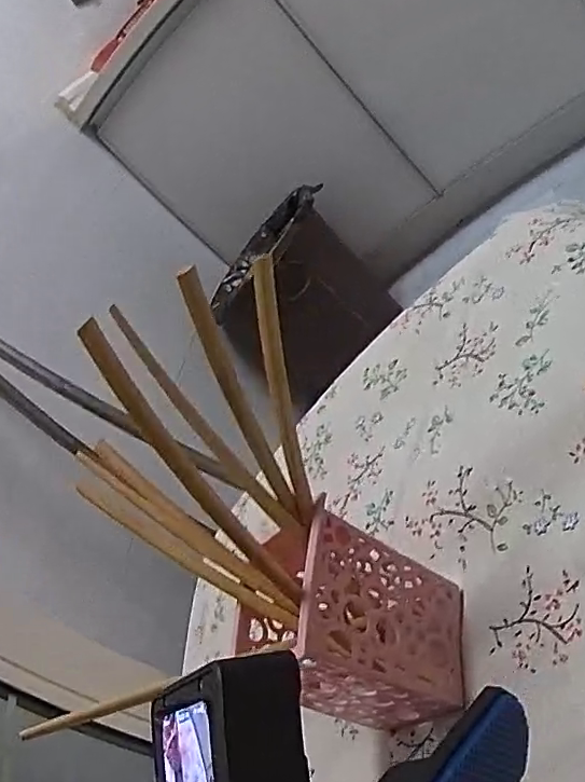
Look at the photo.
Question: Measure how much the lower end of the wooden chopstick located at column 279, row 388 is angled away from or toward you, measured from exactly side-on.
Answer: 16° away from me.

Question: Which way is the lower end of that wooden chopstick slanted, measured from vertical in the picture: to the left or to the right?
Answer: To the right.

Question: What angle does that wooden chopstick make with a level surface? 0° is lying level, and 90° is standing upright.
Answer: 48°.

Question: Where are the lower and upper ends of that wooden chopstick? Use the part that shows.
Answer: column 309, row 520 and column 262, row 254

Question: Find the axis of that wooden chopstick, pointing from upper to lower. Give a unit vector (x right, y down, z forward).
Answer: x=0.21, y=0.94, z=0.27

